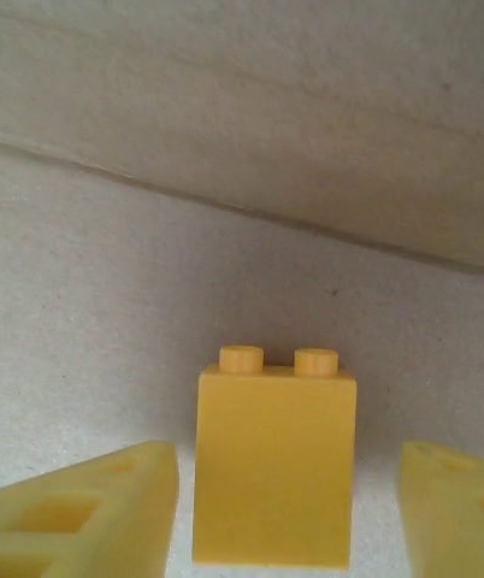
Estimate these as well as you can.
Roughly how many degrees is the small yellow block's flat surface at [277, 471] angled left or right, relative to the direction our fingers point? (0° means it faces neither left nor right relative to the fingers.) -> 2° right
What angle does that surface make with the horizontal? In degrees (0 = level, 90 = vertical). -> 11°
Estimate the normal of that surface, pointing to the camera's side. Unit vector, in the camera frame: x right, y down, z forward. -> x=-0.06, y=-0.08, z=-0.99
